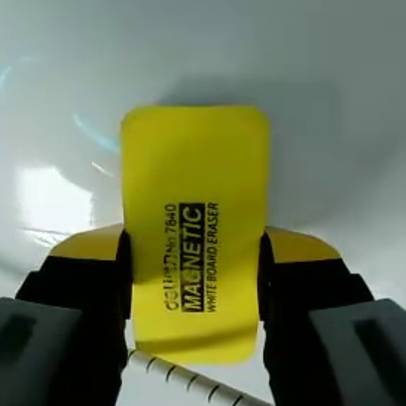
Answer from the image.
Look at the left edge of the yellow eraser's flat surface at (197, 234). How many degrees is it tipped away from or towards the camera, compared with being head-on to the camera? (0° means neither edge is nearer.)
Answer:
2 degrees towards
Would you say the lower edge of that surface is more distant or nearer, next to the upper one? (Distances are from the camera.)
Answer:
More distant
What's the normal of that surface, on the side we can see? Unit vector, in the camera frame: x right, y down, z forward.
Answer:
(0.04, 0.27, -0.96)
